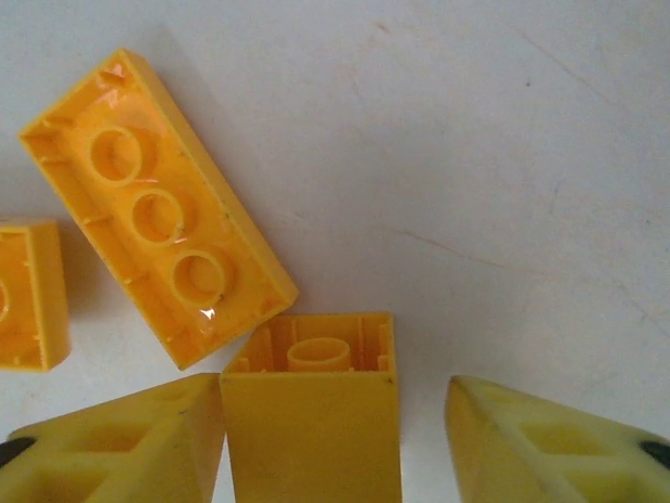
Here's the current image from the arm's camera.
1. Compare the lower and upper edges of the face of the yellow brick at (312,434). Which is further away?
The lower edge.
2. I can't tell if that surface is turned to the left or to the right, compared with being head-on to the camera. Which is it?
To the left.
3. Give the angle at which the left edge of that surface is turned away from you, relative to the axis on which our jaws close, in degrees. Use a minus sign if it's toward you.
5
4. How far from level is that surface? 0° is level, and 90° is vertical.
1 degree.
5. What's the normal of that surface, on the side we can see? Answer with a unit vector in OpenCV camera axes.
x=-0.09, y=0.19, z=-0.98
